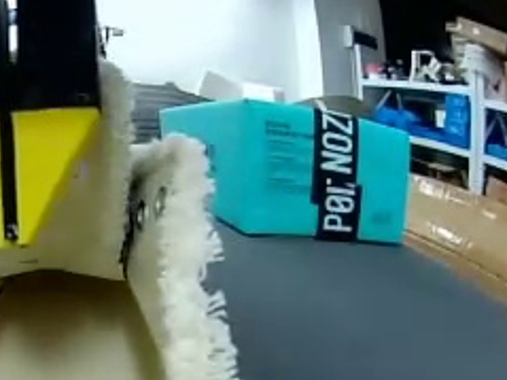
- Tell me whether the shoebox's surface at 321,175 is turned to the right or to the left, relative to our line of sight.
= Right.
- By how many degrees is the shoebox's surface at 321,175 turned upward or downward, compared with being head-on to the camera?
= Down by 10°.
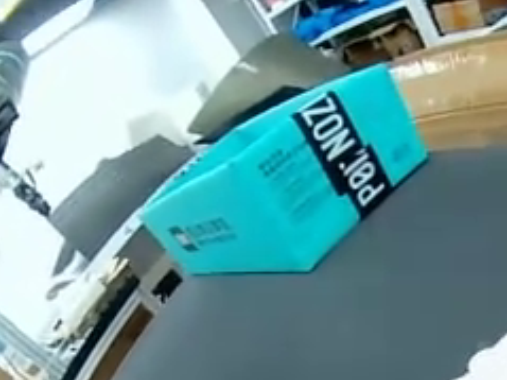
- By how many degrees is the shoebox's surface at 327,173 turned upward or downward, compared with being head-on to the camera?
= Up by 6°.
